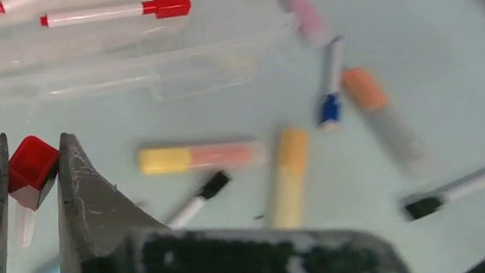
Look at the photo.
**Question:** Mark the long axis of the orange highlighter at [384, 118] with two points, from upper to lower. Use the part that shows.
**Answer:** [348, 68] and [424, 173]

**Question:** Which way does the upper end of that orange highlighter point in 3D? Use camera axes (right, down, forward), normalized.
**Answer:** x=-0.46, y=-0.88, z=0.10

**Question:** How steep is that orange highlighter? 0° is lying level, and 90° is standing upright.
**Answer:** 4°

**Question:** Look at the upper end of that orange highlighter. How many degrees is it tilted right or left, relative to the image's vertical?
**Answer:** 36° left

